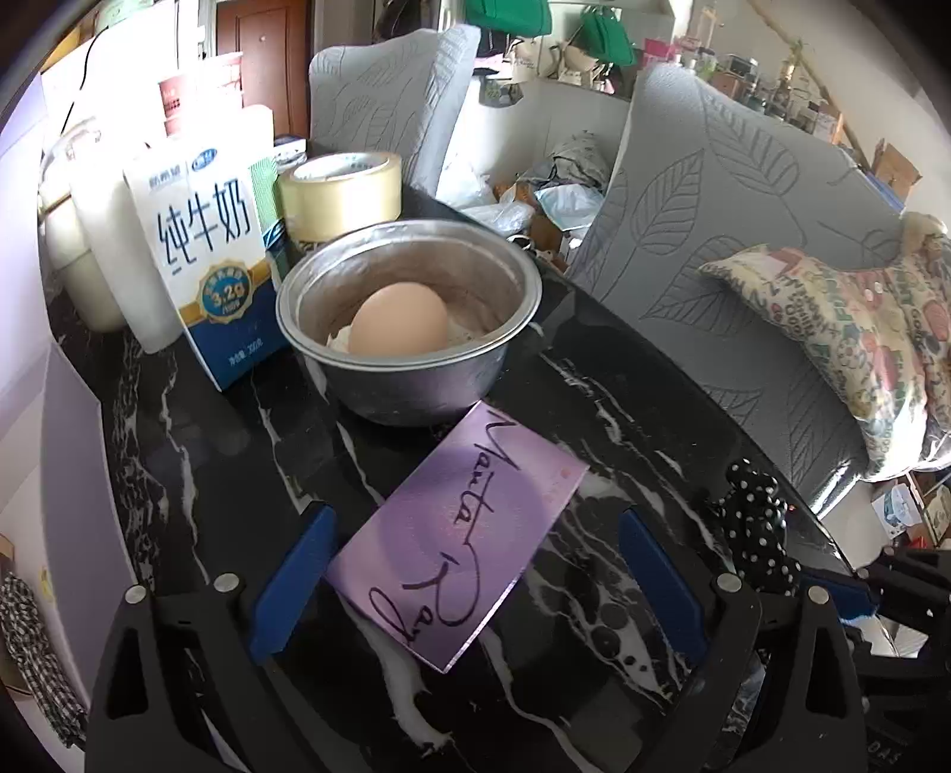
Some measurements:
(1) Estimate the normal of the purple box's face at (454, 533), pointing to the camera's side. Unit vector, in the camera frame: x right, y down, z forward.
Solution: (0.11, -0.62, -0.78)
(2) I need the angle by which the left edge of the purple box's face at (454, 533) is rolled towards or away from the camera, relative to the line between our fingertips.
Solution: 5 degrees towards the camera
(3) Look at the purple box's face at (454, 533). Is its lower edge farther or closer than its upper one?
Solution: closer
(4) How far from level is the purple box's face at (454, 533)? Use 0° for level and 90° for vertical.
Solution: 2 degrees
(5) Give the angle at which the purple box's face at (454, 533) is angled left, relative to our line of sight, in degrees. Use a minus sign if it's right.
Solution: -3
